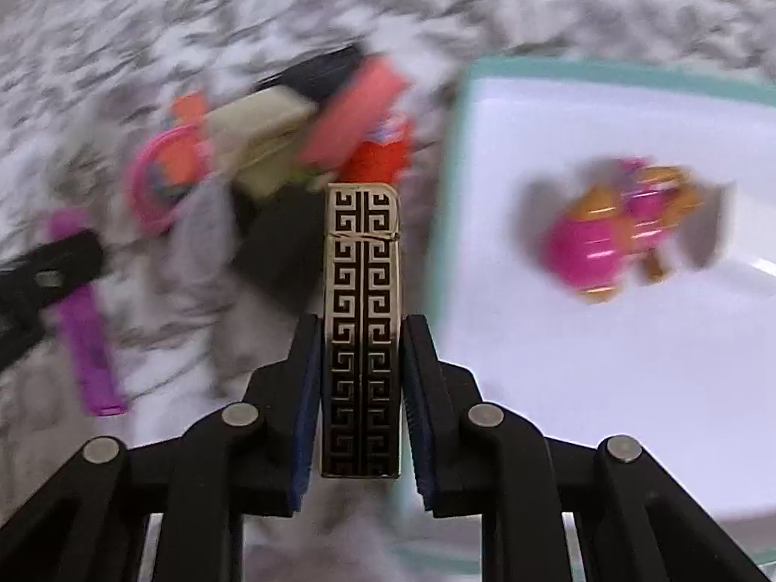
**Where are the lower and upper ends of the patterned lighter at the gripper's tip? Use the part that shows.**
(359, 479) and (362, 180)

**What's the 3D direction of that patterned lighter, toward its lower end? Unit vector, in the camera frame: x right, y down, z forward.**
[0.00, 0.99, -0.13]

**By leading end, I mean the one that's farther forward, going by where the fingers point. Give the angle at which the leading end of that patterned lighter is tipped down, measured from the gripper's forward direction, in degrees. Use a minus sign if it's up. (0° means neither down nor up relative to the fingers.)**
-57

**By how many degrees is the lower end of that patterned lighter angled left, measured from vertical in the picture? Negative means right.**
1

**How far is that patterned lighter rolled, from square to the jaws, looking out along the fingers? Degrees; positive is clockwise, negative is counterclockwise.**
1

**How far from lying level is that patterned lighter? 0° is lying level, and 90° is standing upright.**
10 degrees

